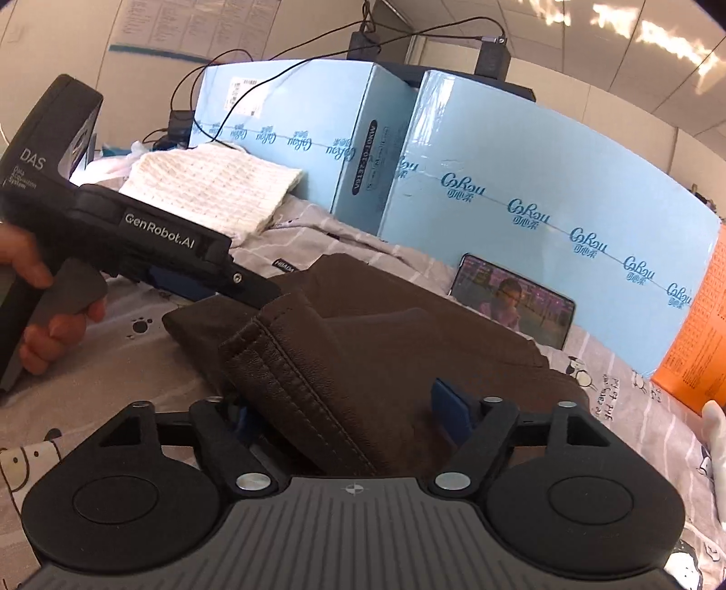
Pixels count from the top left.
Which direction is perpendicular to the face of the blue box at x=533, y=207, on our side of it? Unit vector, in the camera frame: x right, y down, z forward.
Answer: (-0.33, 0.28, -0.90)
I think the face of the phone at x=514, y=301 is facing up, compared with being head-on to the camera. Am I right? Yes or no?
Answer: Yes
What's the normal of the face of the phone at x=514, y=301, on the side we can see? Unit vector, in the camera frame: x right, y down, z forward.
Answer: (-0.13, -0.28, -0.95)
